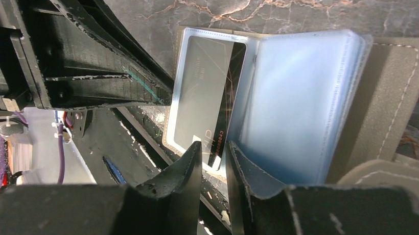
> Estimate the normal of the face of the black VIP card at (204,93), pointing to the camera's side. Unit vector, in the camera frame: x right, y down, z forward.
[-0.65, 0.04, -0.76]
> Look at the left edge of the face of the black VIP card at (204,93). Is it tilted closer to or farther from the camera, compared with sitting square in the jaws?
Farther
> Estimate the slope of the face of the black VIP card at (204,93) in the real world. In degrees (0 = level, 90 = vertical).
1 degree
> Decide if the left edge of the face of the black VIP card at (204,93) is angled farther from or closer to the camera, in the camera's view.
Farther
